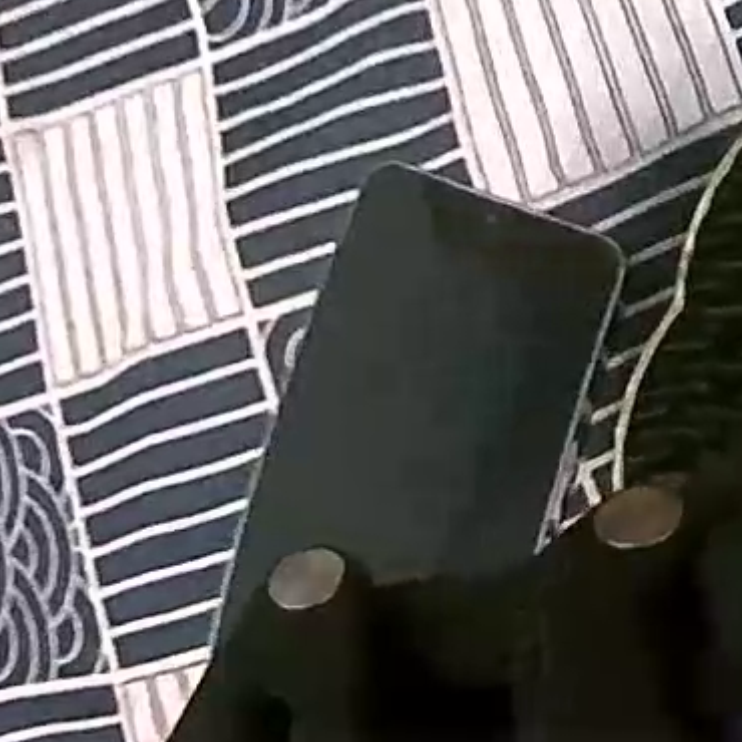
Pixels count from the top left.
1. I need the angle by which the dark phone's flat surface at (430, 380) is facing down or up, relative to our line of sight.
Up by 16 degrees.
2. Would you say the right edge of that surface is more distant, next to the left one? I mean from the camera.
Nope.
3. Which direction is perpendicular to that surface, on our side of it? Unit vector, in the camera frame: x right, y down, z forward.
[-0.41, -0.26, -0.88]
